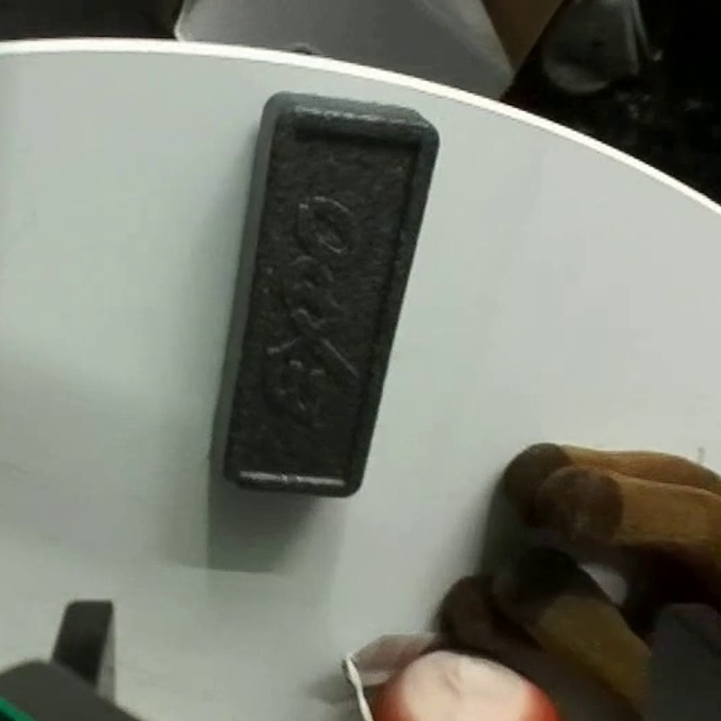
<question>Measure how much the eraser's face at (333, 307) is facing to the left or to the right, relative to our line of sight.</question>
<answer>To the right by 10 degrees.</answer>
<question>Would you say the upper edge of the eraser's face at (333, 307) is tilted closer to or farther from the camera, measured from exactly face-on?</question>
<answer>Closer to the camera.</answer>
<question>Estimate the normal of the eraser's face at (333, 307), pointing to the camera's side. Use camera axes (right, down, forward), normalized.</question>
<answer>x=0.19, y=0.31, z=-0.93</answer>
